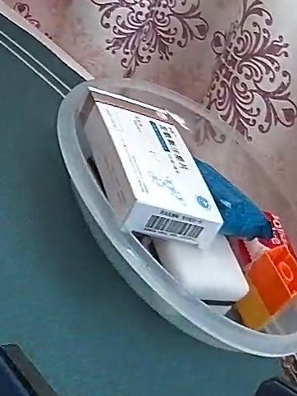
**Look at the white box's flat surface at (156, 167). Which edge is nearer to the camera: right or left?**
Left

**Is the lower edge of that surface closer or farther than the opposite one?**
Closer

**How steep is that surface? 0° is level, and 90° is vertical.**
1 degree

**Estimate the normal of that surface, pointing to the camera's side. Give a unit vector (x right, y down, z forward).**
[0.50, -0.70, -0.51]

